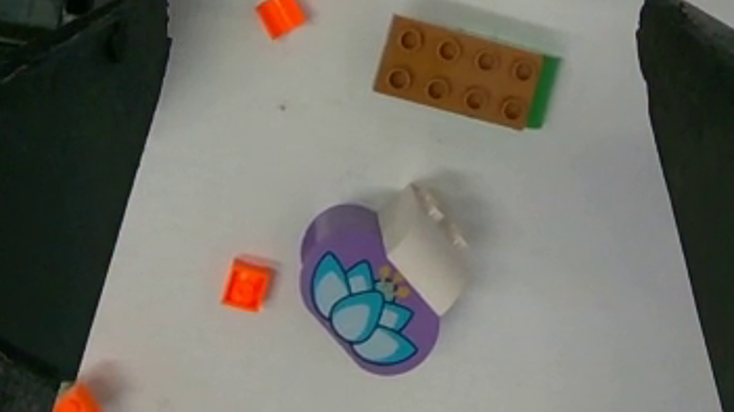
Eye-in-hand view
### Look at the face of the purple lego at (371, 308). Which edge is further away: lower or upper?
lower

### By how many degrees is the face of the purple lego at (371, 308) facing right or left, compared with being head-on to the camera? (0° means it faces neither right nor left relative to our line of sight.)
right by 6°

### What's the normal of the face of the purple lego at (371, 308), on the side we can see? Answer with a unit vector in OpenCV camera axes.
(0.08, 0.31, -0.95)

